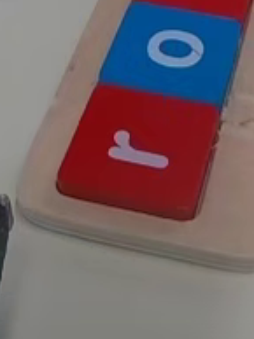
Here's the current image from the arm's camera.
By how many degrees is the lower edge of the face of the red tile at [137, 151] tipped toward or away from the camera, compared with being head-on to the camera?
34° toward.
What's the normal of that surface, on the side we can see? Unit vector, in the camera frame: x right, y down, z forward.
(-0.04, -0.54, -0.84)
